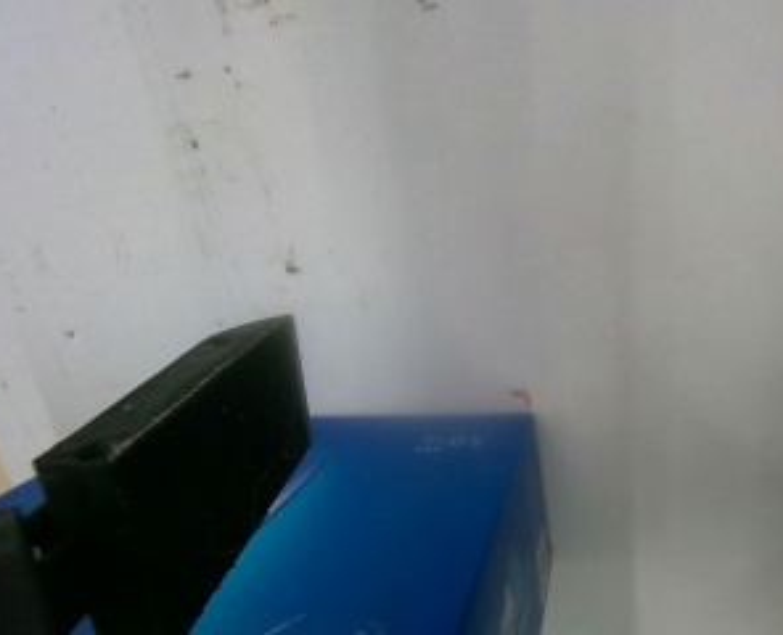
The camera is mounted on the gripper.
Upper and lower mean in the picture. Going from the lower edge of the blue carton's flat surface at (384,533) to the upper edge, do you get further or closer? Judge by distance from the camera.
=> further
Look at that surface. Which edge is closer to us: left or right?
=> the right edge
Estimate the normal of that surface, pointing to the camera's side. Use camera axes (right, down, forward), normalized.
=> x=-0.16, y=-0.94, z=-0.29
